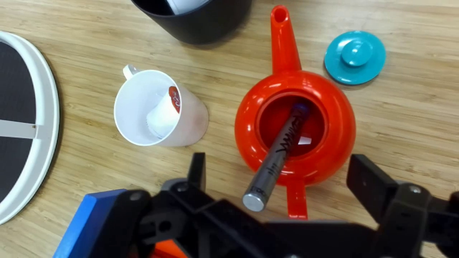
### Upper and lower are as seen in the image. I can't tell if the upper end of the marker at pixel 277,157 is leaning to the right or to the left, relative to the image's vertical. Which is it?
To the right

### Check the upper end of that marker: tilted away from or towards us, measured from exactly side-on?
Away from us

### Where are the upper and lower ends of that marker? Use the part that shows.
304,104 and 250,209

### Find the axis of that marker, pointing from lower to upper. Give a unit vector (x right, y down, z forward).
[0.43, -0.49, 0.76]

